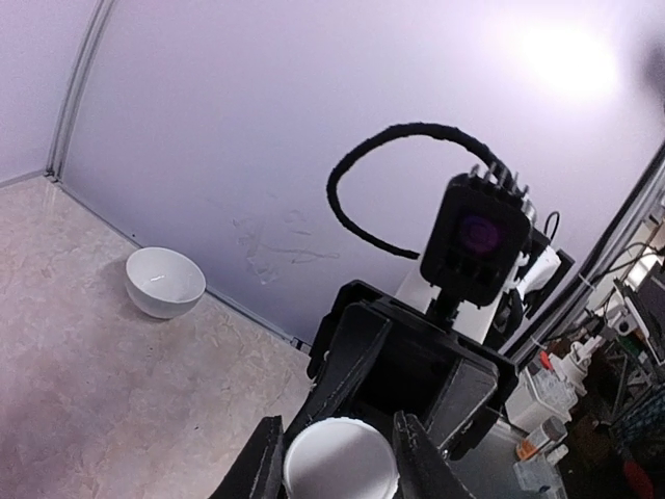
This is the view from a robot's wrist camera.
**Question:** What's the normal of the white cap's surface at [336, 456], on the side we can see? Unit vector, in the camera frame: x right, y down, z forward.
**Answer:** (0.08, -0.54, -0.84)

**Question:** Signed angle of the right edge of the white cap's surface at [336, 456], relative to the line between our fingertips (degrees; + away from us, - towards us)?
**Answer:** 6

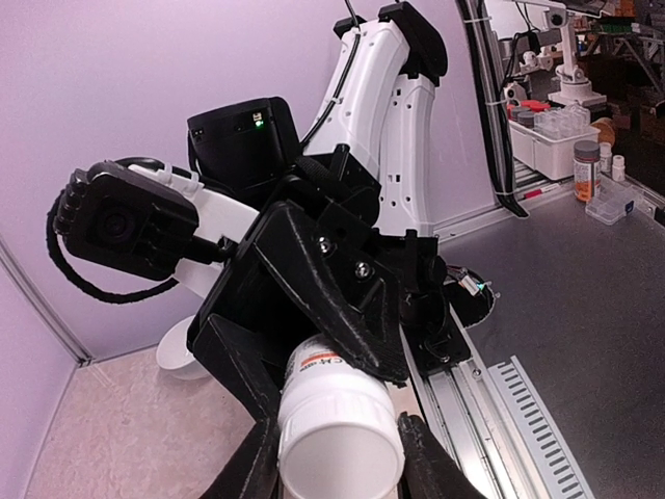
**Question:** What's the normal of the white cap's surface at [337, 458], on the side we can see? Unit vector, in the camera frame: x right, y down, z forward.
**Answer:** (0.02, 0.01, -1.00)

